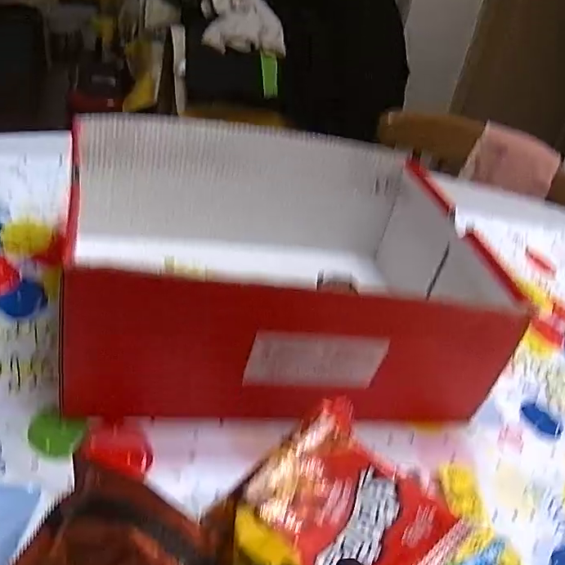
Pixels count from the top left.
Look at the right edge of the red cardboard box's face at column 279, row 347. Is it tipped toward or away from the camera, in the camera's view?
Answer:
away
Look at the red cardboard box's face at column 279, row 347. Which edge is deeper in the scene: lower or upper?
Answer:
lower
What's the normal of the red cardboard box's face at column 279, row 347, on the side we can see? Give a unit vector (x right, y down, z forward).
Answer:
[0.22, 0.62, -0.75]
